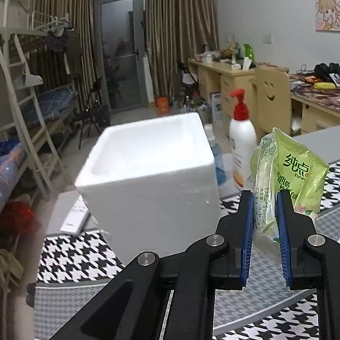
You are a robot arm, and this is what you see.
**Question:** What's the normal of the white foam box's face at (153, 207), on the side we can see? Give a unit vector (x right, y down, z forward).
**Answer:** [0.01, 0.53, -0.85]

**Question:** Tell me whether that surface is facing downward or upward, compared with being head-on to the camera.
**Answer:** Down.

